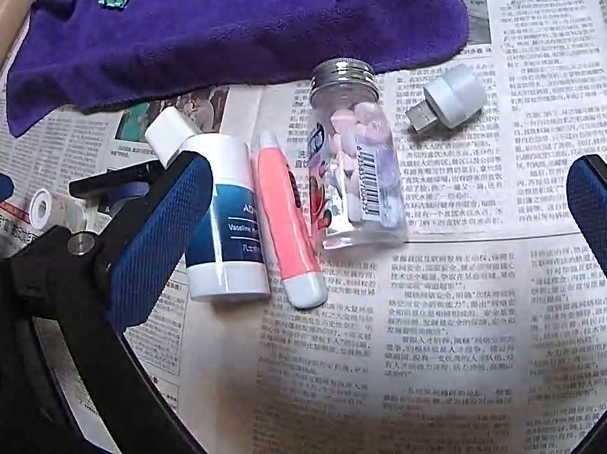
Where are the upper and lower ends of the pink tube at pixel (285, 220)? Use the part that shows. (262, 131) and (312, 308)
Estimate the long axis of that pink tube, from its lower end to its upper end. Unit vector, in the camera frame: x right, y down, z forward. [-0.26, -0.93, 0.28]
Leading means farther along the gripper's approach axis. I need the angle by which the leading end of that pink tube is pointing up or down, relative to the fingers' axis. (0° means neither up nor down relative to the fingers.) 35 degrees up
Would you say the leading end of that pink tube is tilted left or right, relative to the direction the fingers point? left
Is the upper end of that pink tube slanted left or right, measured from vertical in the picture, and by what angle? 16 degrees left
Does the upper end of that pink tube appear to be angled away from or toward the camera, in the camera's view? away from the camera
